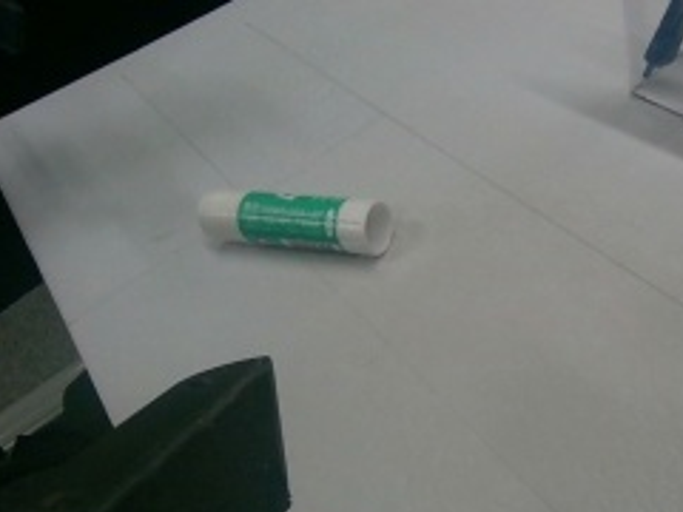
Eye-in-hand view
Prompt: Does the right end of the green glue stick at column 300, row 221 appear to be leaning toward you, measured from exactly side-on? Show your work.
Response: Ends: right column 391, row 229; left column 200, row 212
Axis, left to right (right, down, forward): [0.82, 0.07, -0.57]
Result: yes

